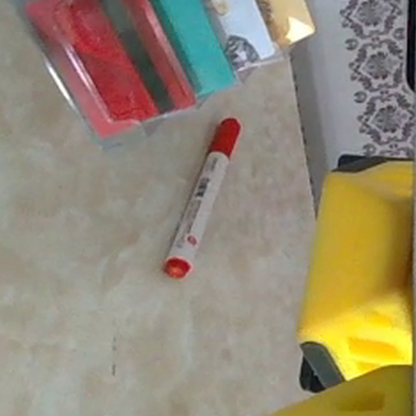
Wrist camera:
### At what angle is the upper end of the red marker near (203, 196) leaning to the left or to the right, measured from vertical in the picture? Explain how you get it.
Ends: upper (233, 119); lower (173, 277)
Result: 21 degrees to the right

